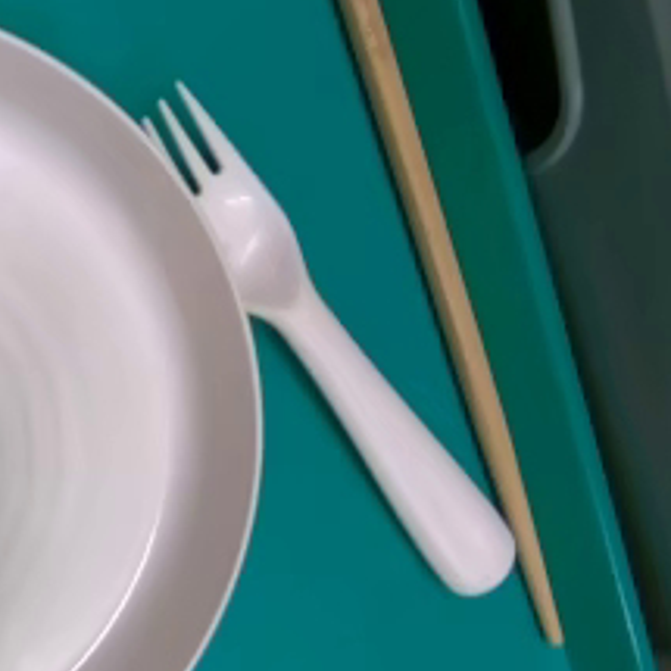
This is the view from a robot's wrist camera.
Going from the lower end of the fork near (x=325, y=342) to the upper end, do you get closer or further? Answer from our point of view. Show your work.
Ends: upper (x=159, y=101); lower (x=491, y=588)
Axis, lower to upper (right, down, forward): (-0.51, -0.77, -0.39)
Result: Closer.

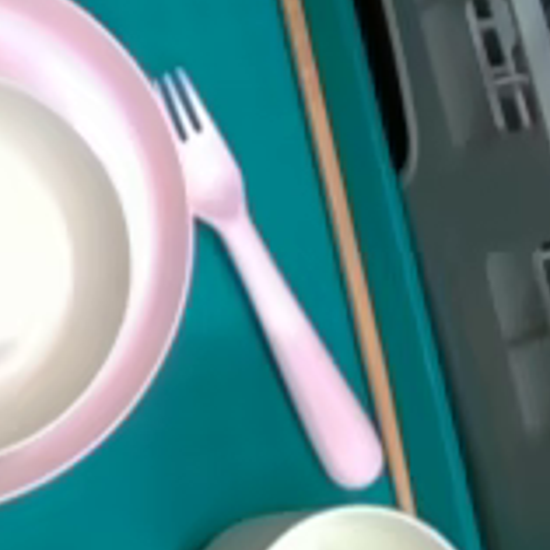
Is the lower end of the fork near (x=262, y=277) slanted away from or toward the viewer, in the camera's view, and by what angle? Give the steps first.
Ends: lower (x=366, y=485); upper (x=162, y=77)
Axis, upper to lower (right, down, forward): (0.44, 0.90, 0.04)
Result: 2 degrees away from the viewer.

